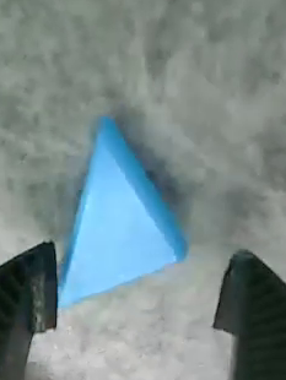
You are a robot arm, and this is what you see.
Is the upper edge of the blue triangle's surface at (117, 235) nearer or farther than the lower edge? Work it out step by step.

Normal (right, down, forward): [0.02, 0.51, -0.86]
Result: nearer

